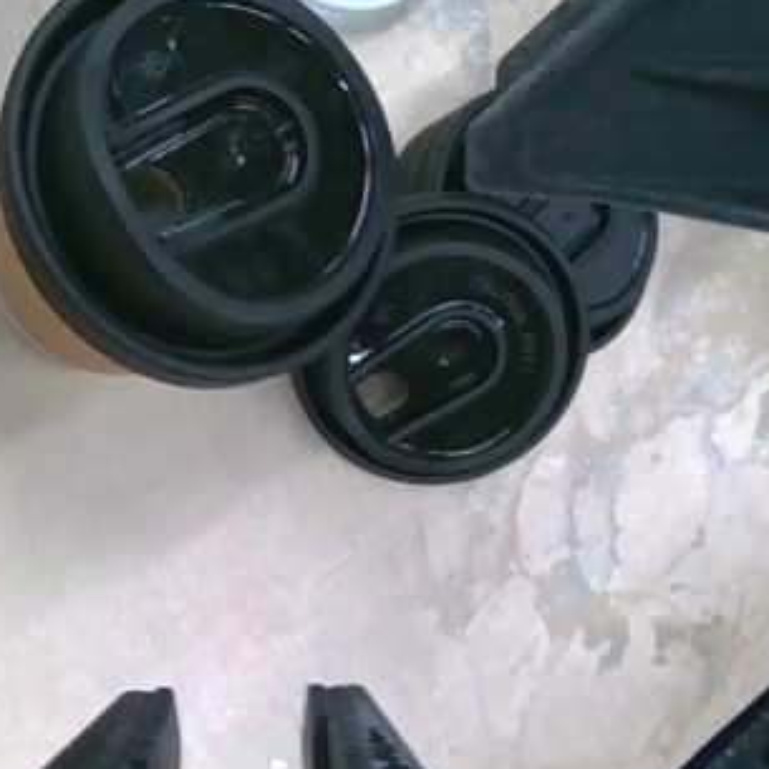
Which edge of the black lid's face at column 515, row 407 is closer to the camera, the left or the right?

Left

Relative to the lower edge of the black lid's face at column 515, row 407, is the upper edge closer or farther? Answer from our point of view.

Closer

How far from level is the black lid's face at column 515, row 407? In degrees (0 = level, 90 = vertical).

36 deg

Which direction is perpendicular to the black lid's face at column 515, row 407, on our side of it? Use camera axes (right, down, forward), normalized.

(0.10, 0.33, -0.94)

